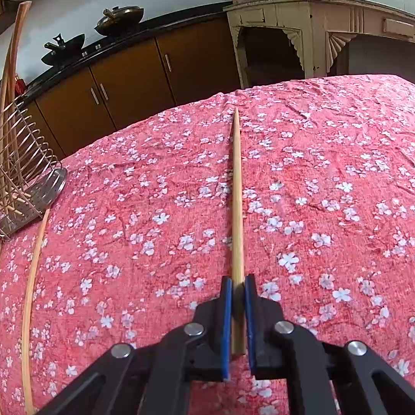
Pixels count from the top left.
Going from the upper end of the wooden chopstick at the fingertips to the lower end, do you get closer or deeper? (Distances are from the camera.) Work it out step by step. Ends: lower [238, 356]; upper [236, 107]
Axis, upper to lower (right, down, forward): [-0.08, 0.71, -0.70]
Result: closer
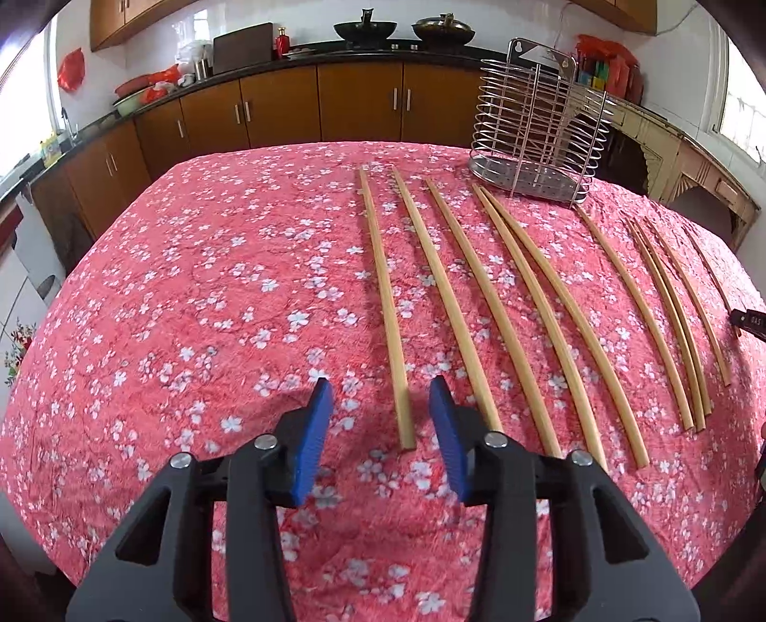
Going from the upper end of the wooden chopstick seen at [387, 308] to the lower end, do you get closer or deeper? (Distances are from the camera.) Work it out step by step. Ends: lower [411, 449]; upper [363, 168]
Axis, upper to lower (right, down, forward): [0.11, 0.75, -0.65]
Result: closer
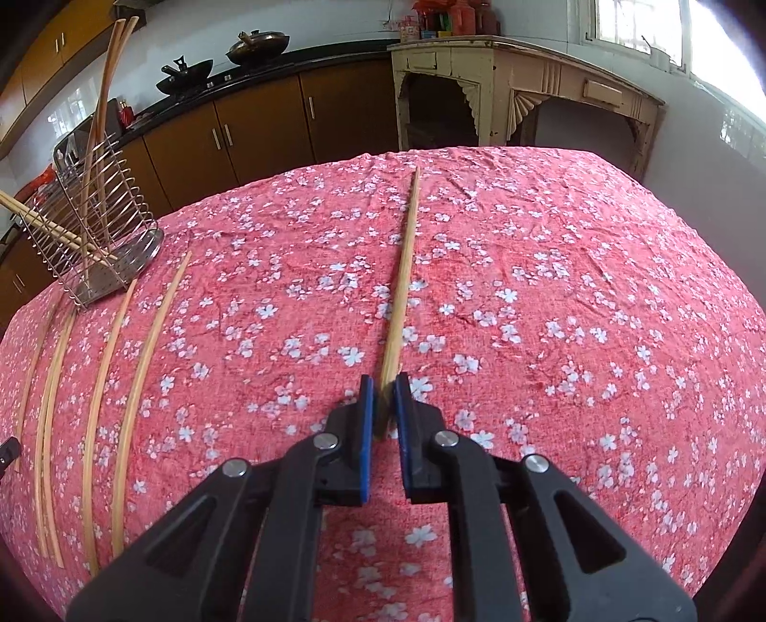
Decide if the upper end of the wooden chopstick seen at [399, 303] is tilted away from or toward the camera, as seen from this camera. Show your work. Ends: upper [419, 166]; lower [377, 439]
Axis, lower to upper (right, down, forward): [0.15, -0.74, 0.65]
Result: away
